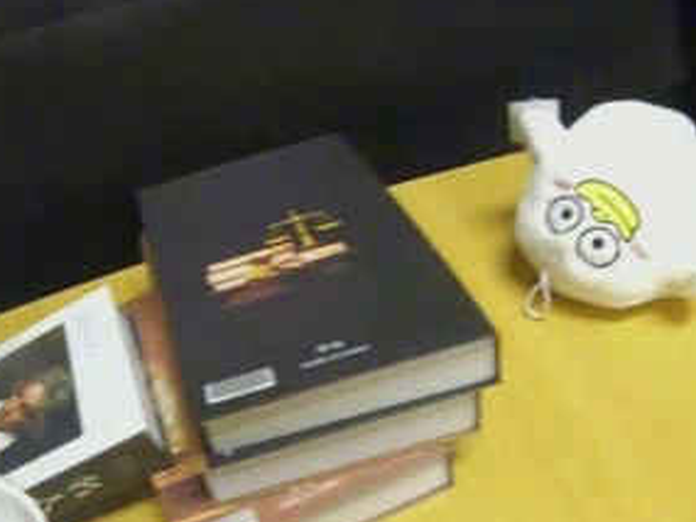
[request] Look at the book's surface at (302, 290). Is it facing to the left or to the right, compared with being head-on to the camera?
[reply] left
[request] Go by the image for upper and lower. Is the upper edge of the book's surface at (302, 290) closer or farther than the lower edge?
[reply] farther
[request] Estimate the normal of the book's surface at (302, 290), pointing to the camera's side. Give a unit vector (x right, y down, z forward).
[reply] x=-0.16, y=-0.79, z=-0.59
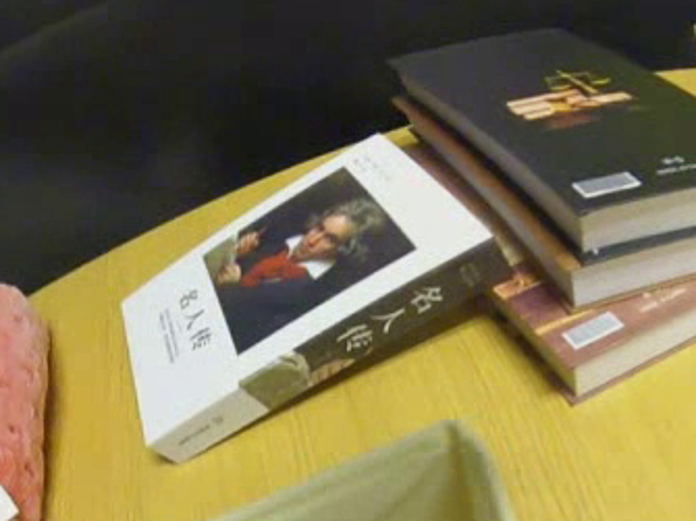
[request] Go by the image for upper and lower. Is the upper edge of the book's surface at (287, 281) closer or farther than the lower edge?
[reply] farther
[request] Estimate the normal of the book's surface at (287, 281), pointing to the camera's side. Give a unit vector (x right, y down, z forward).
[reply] x=-0.47, y=-0.60, z=-0.65
